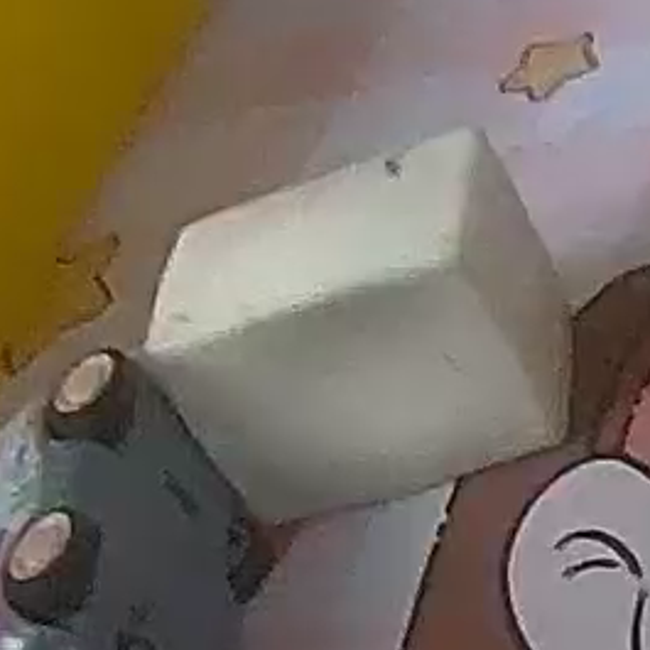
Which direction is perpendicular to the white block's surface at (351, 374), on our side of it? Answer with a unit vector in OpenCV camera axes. x=-0.12, y=0.63, z=-0.77
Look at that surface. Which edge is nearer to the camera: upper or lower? Upper.
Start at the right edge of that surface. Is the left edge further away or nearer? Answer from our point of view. Further away.
